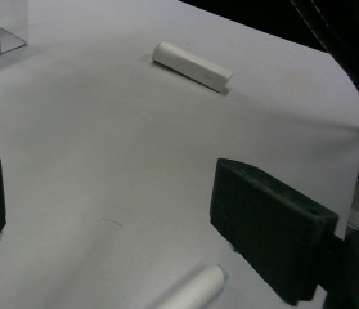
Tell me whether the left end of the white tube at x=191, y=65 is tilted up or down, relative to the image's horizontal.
Up.
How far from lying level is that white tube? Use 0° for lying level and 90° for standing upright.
1 degree.
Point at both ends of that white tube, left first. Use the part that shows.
x=155, y=49 and x=228, y=82
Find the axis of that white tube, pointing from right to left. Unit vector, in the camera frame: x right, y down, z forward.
x=-0.86, y=-0.51, z=0.05
